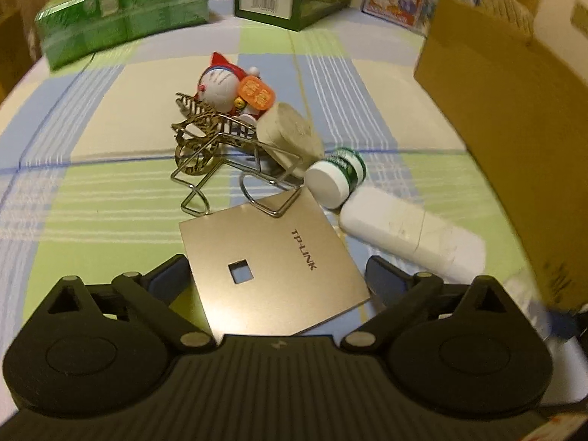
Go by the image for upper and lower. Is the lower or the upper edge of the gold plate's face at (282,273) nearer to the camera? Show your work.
Normal (right, down, forward): x=0.11, y=-0.55, z=-0.83
Result: lower

